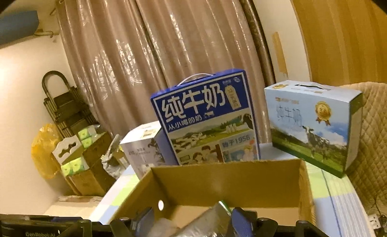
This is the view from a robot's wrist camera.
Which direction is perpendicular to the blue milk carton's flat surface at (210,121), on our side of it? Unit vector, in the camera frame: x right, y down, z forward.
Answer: (0.11, 0.25, -0.96)
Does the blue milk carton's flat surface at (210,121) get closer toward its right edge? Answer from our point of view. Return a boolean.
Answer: false
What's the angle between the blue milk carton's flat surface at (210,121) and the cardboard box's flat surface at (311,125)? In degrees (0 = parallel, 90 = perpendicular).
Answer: 72 degrees
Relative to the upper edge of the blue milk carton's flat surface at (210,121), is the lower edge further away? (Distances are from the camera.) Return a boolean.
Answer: true
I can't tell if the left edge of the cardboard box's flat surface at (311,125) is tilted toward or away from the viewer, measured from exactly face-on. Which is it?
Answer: away from the viewer
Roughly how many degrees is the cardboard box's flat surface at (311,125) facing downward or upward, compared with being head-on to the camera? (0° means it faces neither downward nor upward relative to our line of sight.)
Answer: downward by 22 degrees
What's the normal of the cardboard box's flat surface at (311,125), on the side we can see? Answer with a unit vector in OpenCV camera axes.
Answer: (-0.87, 0.37, -0.33)
